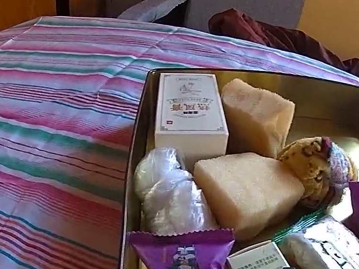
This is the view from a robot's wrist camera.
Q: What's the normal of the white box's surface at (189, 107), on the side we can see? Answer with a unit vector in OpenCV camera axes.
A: (0.01, -0.79, -0.62)
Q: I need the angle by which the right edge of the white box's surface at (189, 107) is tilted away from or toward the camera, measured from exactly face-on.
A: Away by 4 degrees.
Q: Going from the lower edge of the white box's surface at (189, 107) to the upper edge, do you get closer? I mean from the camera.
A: No.
